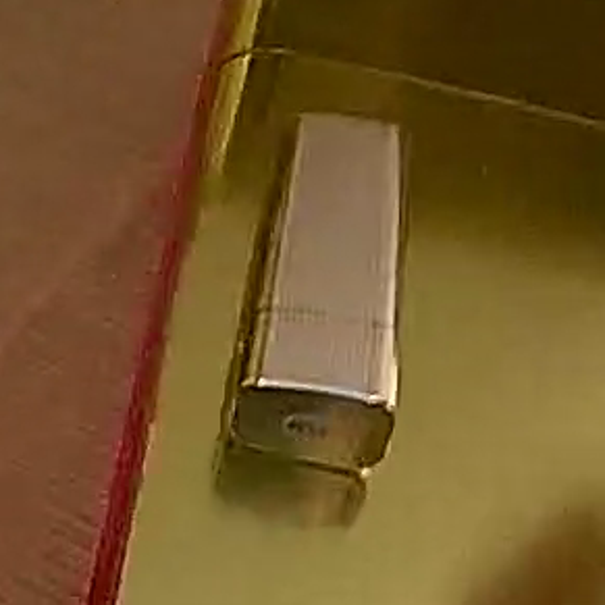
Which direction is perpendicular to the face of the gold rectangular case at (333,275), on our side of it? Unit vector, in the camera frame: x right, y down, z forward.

[0.12, -0.70, -0.70]

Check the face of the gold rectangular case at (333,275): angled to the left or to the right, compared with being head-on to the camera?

Right.

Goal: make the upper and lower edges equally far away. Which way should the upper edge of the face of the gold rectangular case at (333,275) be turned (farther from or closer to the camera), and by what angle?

Turn it 47° closer to the camera.

